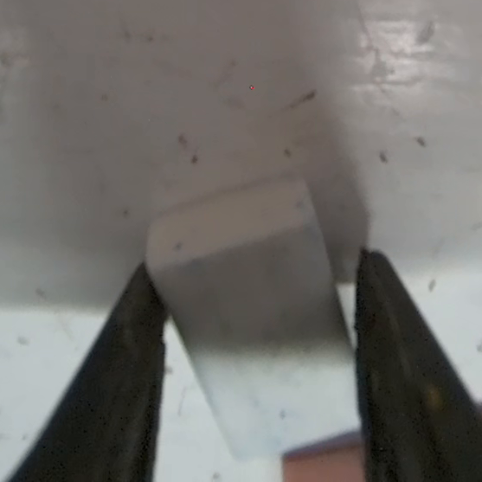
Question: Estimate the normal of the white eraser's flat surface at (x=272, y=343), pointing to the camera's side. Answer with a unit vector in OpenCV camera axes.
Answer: x=0.13, y=0.70, z=-0.70

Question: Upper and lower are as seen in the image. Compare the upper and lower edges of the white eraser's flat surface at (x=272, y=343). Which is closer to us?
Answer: Upper.

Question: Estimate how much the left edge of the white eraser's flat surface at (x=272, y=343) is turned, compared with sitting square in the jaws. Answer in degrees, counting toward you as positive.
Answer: 8

